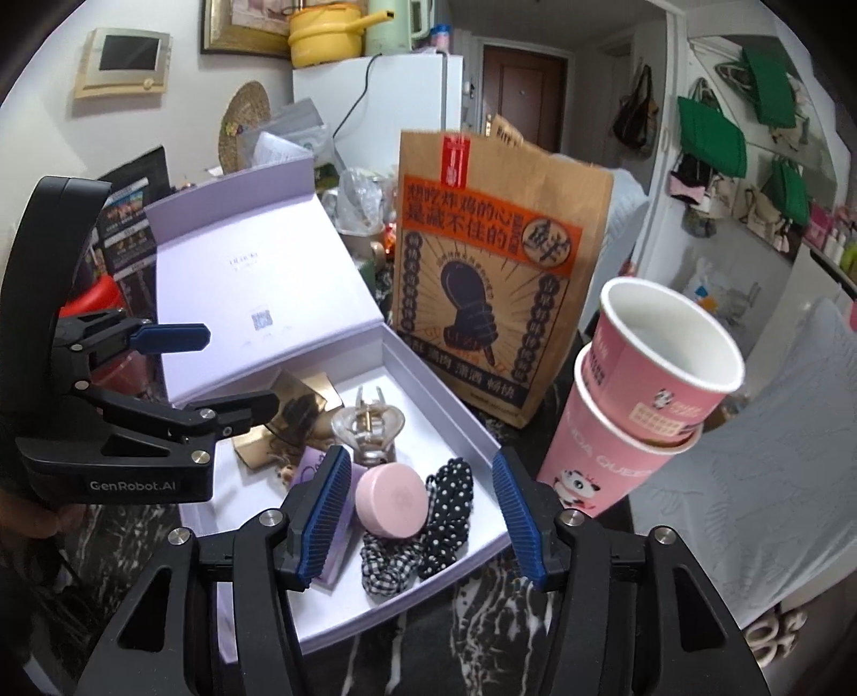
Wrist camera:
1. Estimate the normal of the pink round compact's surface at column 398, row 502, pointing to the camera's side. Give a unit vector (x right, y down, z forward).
(0.67, -0.44, -0.59)
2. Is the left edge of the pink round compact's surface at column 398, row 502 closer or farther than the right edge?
Closer
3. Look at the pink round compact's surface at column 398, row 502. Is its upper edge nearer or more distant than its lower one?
More distant
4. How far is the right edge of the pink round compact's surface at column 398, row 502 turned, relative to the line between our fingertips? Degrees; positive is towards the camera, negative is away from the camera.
-41
